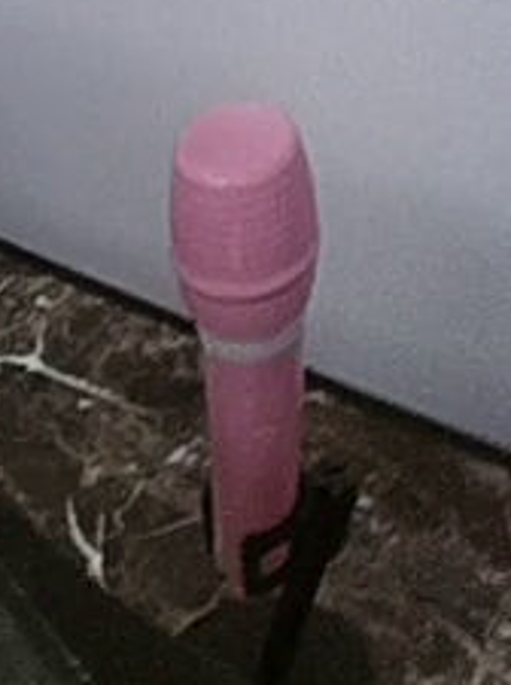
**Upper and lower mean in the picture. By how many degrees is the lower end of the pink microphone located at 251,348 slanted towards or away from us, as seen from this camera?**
52° away from us

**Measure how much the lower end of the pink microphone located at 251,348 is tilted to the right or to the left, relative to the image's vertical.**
2° to the right

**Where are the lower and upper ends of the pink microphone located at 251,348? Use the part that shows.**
248,594 and 231,106

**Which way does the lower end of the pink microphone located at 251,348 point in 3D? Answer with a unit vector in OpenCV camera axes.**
(0.05, 0.65, 0.75)

